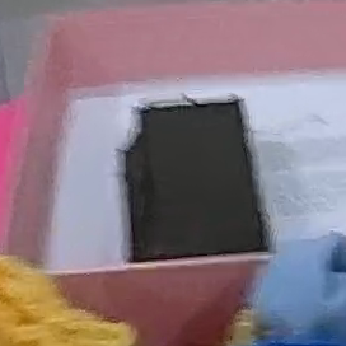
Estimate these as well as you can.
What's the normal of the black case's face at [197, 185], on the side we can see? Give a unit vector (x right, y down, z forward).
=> (-0.14, -0.84, -0.52)
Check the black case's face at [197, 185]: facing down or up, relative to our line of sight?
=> Up
